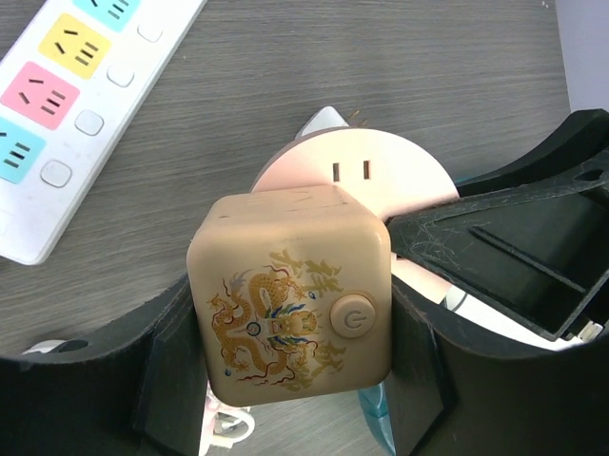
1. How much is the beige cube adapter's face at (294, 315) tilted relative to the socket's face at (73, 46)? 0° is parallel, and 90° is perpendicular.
24°
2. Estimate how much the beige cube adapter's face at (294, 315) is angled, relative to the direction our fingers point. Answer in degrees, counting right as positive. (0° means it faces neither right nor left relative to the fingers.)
7
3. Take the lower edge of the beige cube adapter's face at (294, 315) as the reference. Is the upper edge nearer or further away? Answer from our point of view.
nearer
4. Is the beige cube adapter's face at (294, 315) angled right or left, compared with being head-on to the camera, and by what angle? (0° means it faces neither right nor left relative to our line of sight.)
right by 5°
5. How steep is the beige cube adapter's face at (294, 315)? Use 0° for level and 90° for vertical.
24°
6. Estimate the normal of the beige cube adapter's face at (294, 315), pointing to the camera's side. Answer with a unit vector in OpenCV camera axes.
[0.11, 0.22, -0.97]
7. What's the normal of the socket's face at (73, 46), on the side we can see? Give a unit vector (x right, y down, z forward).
[0.44, -0.02, -0.90]
